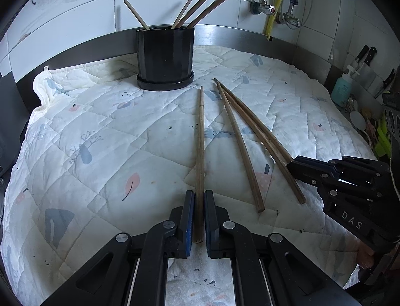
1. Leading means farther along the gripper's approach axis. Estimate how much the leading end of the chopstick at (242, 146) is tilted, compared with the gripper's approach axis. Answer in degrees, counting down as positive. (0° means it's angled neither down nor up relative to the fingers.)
-36
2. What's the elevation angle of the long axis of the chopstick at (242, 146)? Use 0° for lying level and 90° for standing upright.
0 degrees
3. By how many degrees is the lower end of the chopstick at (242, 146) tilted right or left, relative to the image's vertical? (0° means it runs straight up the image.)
19 degrees right
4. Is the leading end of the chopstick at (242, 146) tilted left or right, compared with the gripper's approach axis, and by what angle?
5 degrees left
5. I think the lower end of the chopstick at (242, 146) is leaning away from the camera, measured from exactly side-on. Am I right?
no
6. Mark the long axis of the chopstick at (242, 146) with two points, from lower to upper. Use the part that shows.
(261, 211) and (217, 82)
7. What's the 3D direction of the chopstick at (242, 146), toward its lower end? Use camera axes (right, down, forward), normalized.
(0.08, 0.77, -0.63)
